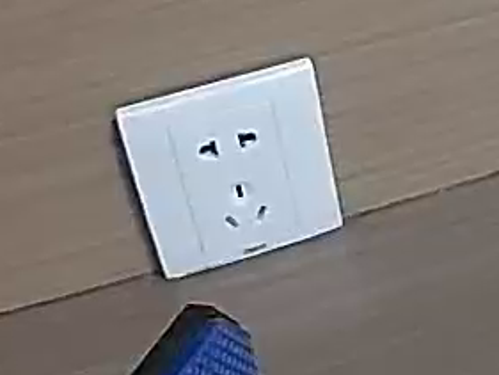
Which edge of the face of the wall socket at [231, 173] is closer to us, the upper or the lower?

upper

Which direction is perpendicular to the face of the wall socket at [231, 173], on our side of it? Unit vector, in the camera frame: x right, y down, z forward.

x=0.20, y=0.51, z=-0.84

